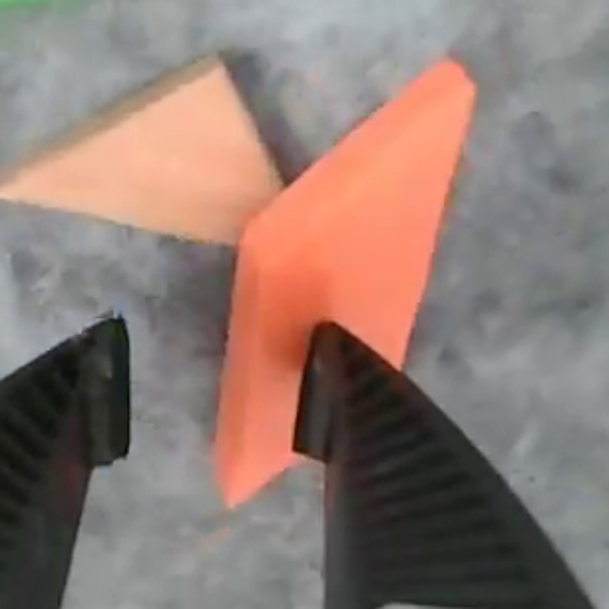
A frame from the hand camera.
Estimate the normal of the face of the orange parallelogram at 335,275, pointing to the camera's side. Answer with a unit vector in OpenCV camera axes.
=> (0.48, 0.53, -0.70)
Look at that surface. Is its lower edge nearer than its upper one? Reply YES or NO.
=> NO
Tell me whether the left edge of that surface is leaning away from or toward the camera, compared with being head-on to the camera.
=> toward
